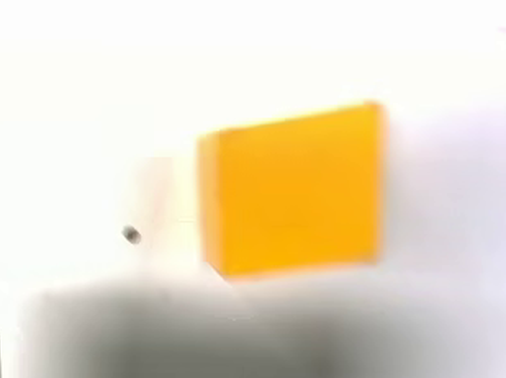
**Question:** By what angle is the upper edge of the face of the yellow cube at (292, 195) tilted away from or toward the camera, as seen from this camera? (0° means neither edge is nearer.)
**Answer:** 3° toward the camera

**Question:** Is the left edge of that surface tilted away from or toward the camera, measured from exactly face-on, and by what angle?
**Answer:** 13° toward the camera

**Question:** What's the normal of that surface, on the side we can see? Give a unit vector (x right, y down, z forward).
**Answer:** (0.18, 0.04, -0.98)

